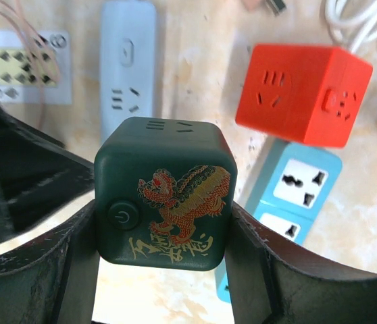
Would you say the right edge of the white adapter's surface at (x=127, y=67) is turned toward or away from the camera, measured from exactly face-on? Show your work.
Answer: Normal (right, down, forward): (-0.07, 0.24, -0.97)
Result: Toward the camera
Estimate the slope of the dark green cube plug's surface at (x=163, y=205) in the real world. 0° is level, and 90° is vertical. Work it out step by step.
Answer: Normal (right, down, forward): (0.02, 0.31, -0.95)
Up: (-0.05, 0.24, -0.97)
Result: 6°
